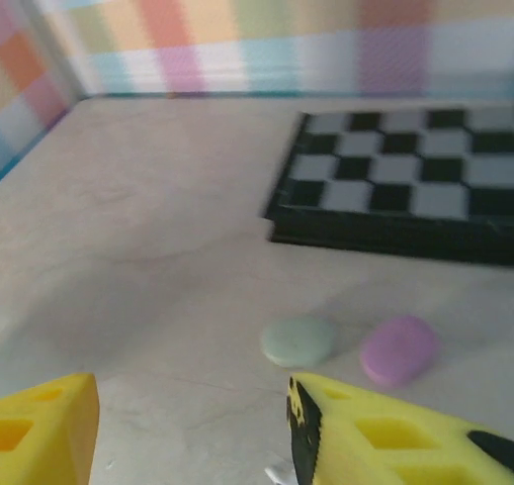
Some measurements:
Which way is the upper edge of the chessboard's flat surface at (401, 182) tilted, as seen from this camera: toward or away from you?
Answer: away from me
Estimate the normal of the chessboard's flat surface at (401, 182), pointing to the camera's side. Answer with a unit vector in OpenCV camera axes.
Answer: [-0.20, -0.62, -0.76]
